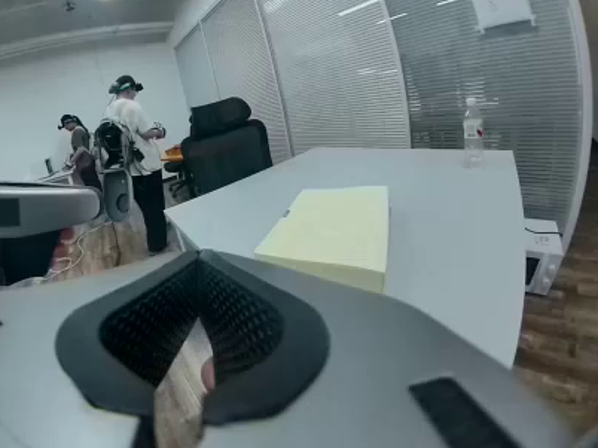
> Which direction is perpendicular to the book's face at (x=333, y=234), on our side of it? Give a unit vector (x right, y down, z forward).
x=-0.10, y=-0.85, z=-0.52
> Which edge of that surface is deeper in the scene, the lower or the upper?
upper
